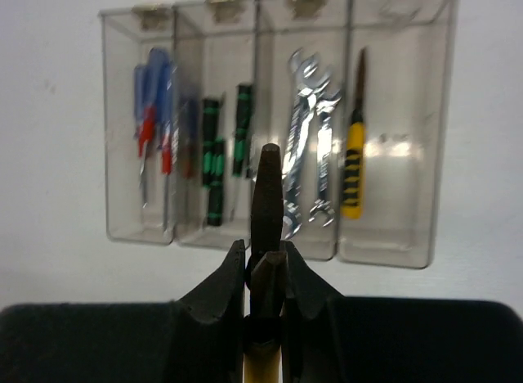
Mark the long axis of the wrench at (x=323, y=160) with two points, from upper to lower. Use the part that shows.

(x=326, y=90) and (x=321, y=226)

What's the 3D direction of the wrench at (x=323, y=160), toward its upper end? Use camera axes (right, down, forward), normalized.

[0.03, -1.00, -0.05]

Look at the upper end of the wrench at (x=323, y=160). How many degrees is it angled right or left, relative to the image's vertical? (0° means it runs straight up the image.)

2 deg right

